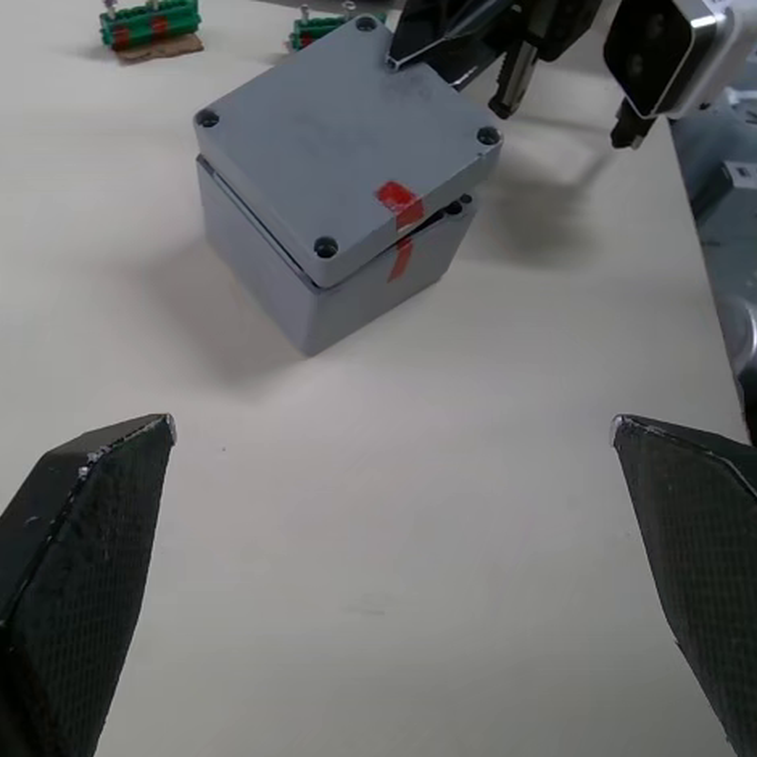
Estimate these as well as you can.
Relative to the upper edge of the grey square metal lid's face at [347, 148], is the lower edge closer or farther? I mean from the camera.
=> Closer.
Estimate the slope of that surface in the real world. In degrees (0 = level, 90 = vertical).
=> 8 degrees.
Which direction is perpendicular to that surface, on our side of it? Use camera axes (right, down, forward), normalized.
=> (0.11, -0.39, -0.92)
